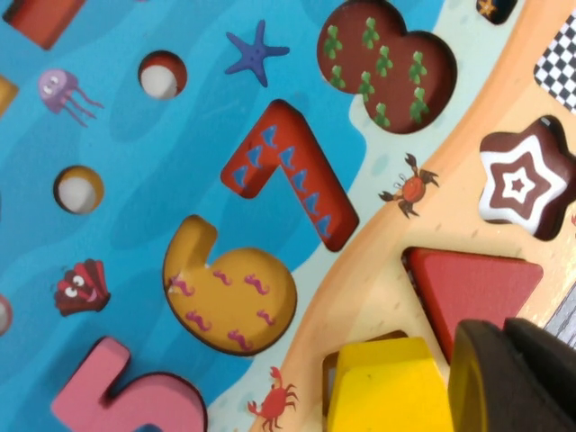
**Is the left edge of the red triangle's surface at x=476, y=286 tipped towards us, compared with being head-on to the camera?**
Yep.

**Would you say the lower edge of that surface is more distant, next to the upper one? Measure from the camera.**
Yep.

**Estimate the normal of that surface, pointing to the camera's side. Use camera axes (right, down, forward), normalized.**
(0.14, 0.07, -0.99)

